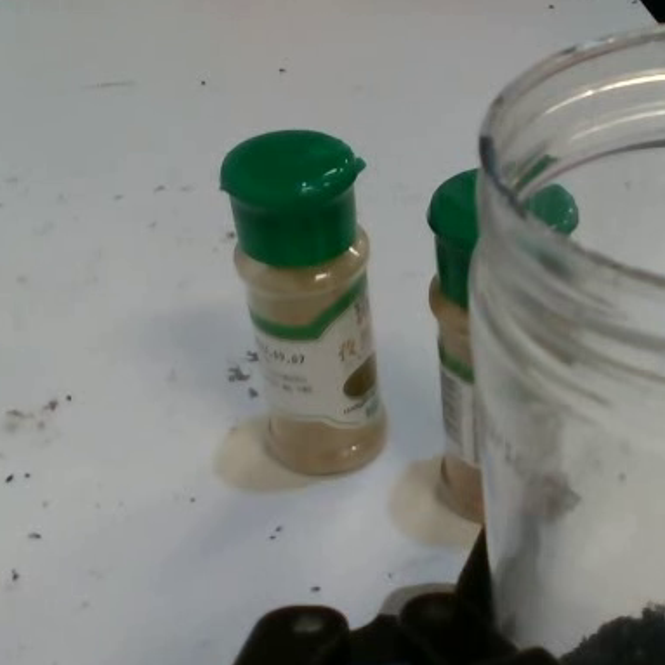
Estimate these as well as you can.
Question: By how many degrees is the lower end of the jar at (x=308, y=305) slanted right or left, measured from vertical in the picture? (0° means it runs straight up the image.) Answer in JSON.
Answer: {"direction": "right", "degrees": 7}

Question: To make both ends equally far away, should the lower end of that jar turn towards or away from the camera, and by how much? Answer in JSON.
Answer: {"turn": "towards", "degrees": 35}

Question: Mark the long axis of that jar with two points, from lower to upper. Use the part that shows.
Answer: (x=329, y=473) and (x=285, y=130)

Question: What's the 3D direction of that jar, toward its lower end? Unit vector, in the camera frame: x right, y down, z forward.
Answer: x=0.09, y=0.81, z=0.58

